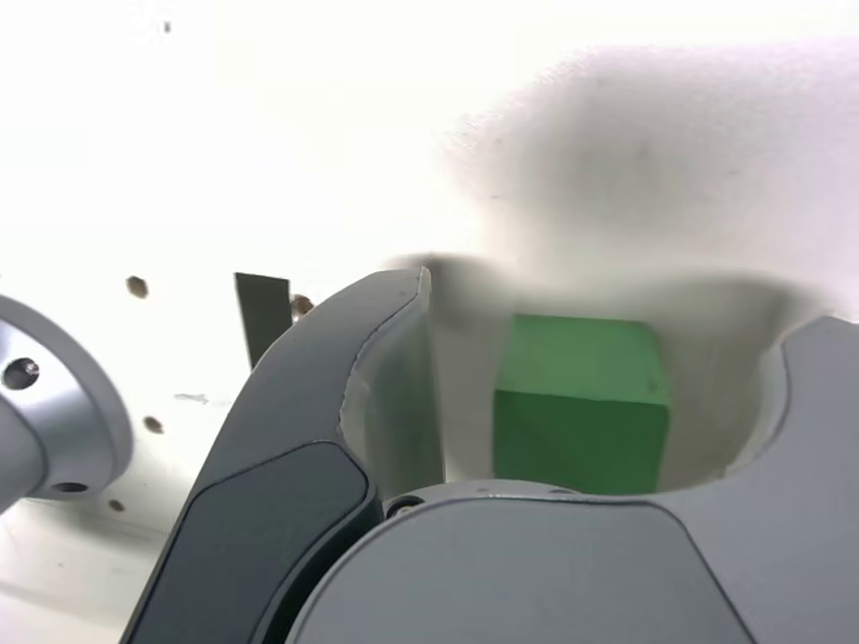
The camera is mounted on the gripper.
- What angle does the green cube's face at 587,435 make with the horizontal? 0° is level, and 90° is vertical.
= 5 degrees
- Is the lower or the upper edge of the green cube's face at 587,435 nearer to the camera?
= The upper edge
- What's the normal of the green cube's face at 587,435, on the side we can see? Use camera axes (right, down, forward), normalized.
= x=-0.18, y=0.41, z=-0.90
